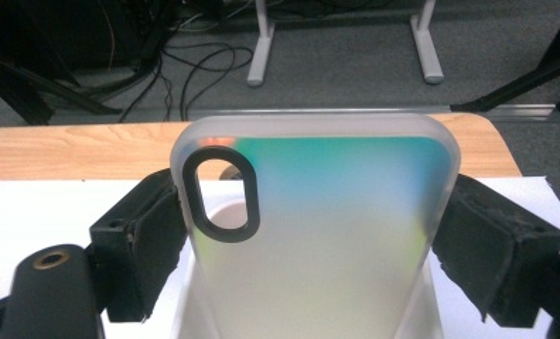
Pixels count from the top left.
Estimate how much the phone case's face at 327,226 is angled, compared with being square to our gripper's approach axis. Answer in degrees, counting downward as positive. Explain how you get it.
Normal (right, down, forward): (0.00, 0.48, -0.88)
Fingers: (-0.02, -0.31, 0.95)
Result: 11
